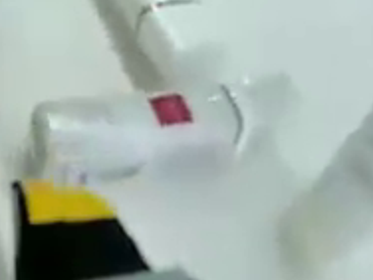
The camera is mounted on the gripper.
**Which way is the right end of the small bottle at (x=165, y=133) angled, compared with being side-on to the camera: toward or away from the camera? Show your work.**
Ends: right (x=294, y=107); left (x=32, y=148)
Axis, left to right (right, down, forward): (0.87, -0.11, 0.47)
Result: Away.

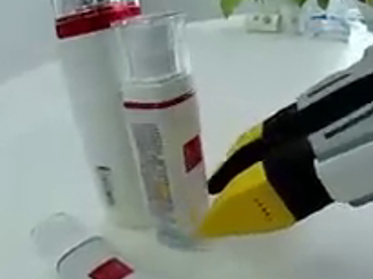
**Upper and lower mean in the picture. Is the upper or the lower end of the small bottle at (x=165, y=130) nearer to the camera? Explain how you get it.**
Ends: upper (x=148, y=15); lower (x=183, y=246)
Axis, lower to upper (right, down, forward): (-0.12, -0.94, -0.32)
Result: Upper.

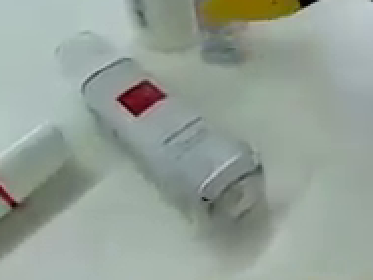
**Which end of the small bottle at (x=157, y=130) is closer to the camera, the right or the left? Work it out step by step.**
Ends: right (x=252, y=218); left (x=66, y=39)
Axis, left to right (right, down, forward): (0.59, 0.53, -0.61)
Result: Right.

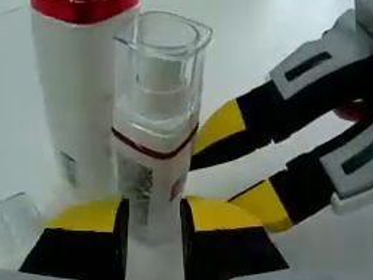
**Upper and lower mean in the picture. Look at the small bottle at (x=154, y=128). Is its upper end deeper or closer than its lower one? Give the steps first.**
Ends: upper (x=156, y=12); lower (x=151, y=244)
Axis, lower to upper (right, down, forward): (0.07, -0.79, -0.61)
Result: Closer.

